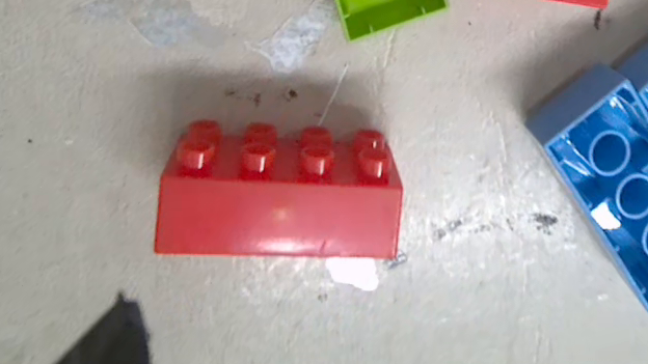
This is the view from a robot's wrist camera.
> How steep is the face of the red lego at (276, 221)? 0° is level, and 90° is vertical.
0°
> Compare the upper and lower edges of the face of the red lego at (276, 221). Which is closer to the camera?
Upper
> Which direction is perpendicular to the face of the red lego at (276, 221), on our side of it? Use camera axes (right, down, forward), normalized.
(0.04, 0.38, -0.92)
